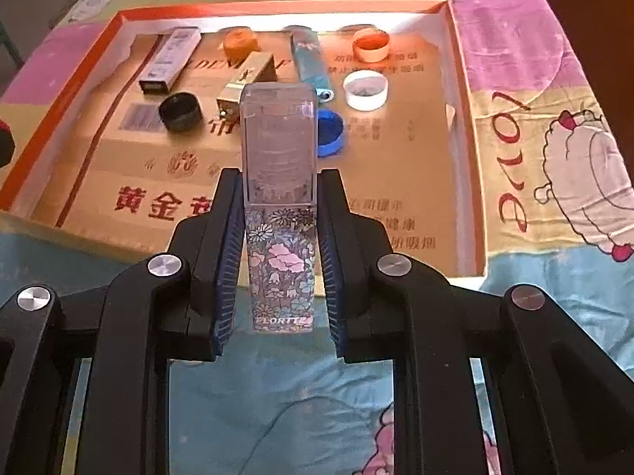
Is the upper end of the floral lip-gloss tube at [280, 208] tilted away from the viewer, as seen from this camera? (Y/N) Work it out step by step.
Ends: upper [281, 82]; lower [278, 332]
Axis, lower to upper (right, down, forward): x=0.01, y=-0.97, z=-0.25
Result: N
